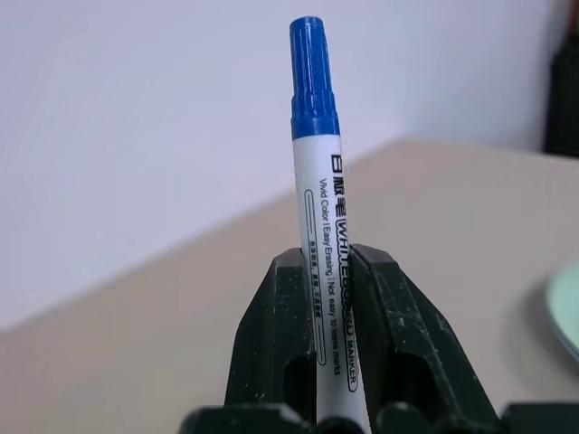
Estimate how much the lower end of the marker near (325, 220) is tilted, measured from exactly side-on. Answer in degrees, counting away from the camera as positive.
-1
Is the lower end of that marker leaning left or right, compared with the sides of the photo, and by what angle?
Right by 5°
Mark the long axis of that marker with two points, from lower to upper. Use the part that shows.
(342, 428) and (306, 17)
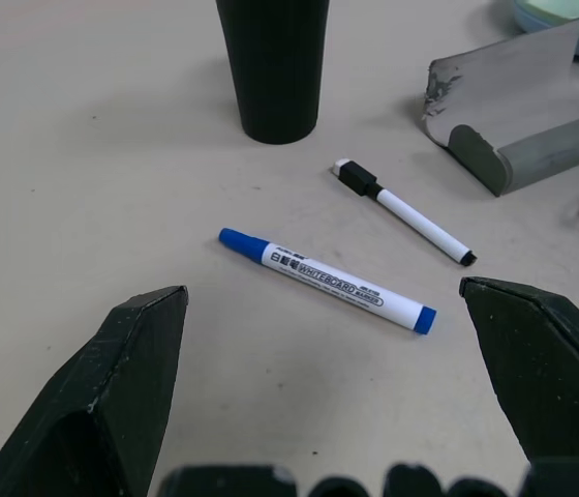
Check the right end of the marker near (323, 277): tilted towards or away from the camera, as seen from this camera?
Towards the camera
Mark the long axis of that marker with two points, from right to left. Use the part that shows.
(431, 324) and (220, 232)
